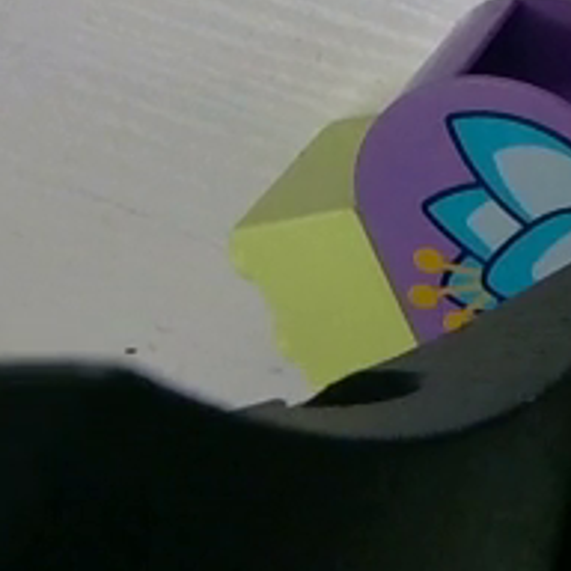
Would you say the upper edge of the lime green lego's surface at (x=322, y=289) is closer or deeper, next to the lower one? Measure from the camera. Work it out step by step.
Normal (right, down, forward): (-0.44, 0.56, -0.71)
Result: closer
